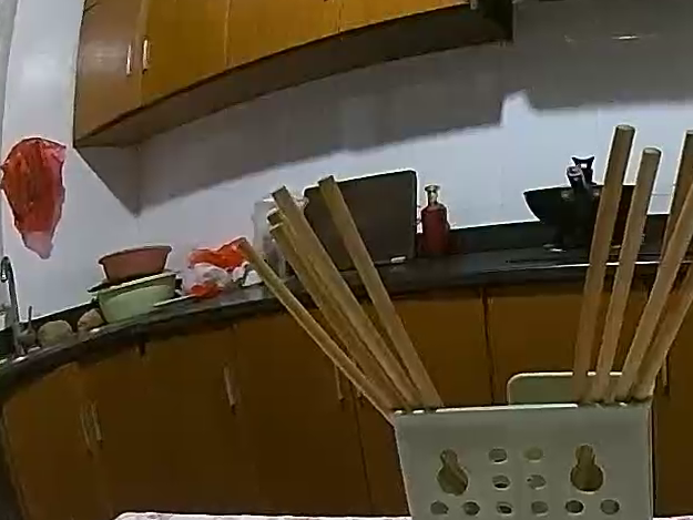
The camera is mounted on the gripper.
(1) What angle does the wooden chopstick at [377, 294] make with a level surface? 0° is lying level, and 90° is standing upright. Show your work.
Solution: Ends: upper [324, 177]; lower [436, 409]
Axis, lower to upper (right, down, forward): [-0.45, -0.87, -0.19]
Up: [-0.12, -0.99, -0.03]
Result: 67 degrees
